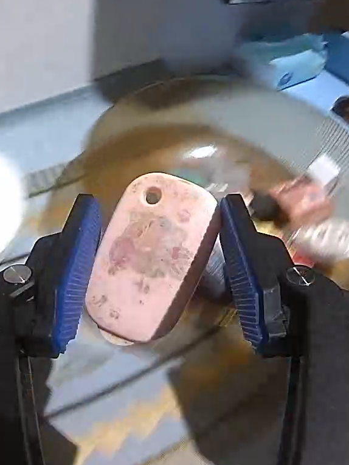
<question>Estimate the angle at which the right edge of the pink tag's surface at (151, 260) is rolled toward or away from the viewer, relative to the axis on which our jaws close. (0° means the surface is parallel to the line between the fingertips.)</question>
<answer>3 degrees toward the viewer</answer>
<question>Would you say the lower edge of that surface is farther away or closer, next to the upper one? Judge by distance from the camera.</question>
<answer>closer</answer>
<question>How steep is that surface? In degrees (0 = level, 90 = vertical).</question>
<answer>23 degrees</answer>
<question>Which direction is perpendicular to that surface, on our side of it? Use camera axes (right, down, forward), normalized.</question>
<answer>[0.02, -0.23, -0.97]</answer>
